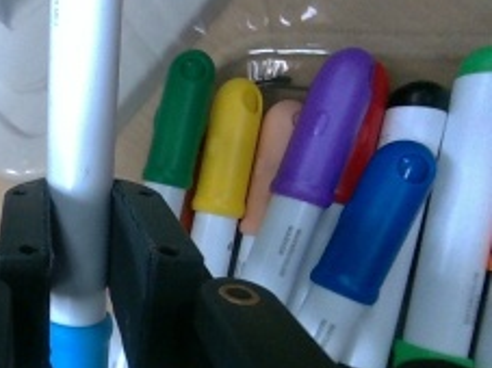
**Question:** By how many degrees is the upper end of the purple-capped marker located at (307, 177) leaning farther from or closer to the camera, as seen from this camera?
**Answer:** Farther by 5°.

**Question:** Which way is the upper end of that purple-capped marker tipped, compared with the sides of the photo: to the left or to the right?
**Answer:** Right.

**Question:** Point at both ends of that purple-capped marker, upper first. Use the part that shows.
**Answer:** (355, 48) and (263, 294)

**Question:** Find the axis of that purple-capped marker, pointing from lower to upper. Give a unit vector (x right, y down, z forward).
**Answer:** x=0.31, y=-0.95, z=0.03

